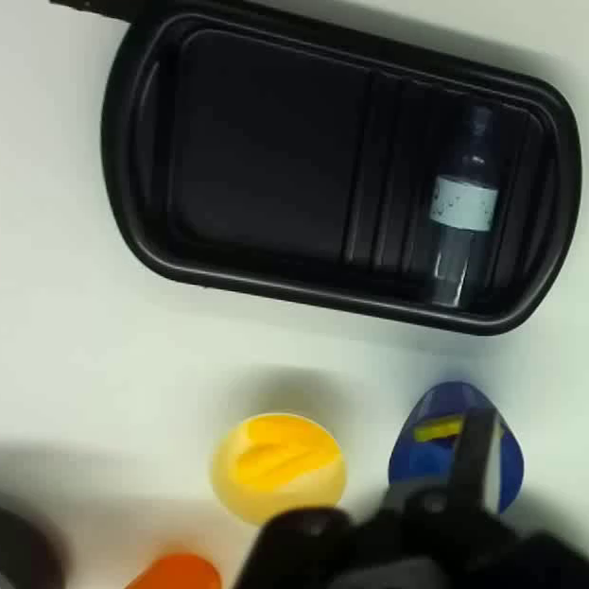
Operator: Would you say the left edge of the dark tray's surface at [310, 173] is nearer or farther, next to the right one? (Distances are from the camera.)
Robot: Farther.
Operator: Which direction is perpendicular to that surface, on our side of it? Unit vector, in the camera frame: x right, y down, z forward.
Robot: x=-0.22, y=0.28, z=-0.93
